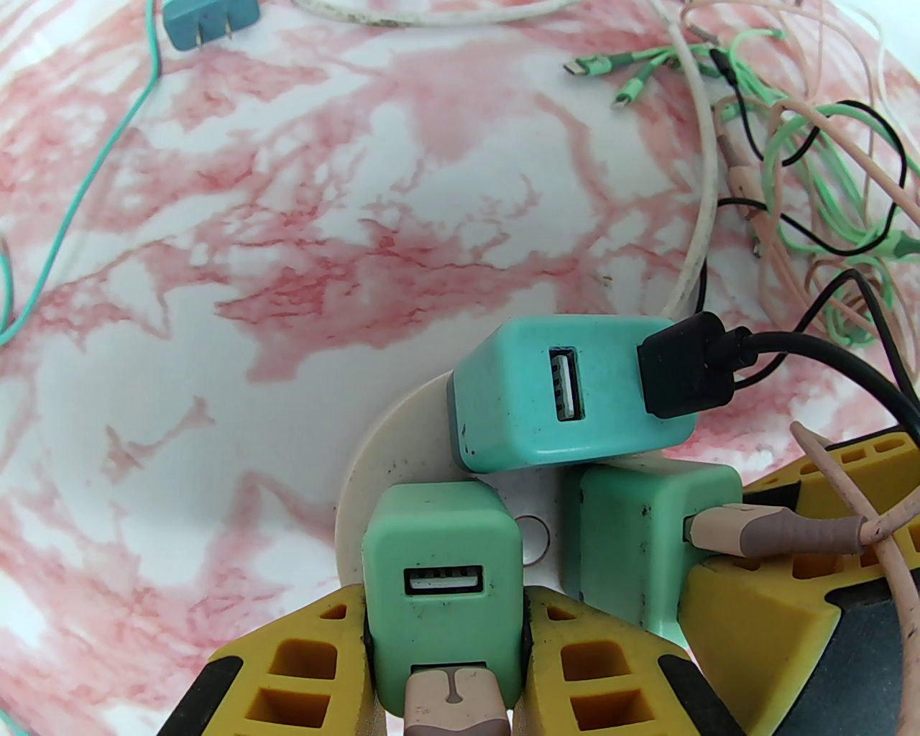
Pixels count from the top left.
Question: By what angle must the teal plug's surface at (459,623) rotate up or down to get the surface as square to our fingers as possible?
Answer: Turn it 35° down.

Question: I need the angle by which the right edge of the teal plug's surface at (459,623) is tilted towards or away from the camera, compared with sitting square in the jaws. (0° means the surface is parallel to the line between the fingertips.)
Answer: 1° towards the camera.

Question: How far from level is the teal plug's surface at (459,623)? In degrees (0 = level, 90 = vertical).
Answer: 6°.

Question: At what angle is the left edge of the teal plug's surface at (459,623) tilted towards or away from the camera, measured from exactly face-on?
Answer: 4° towards the camera.

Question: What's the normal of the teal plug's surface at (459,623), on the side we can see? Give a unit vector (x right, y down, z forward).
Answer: (0.06, -0.15, -0.99)

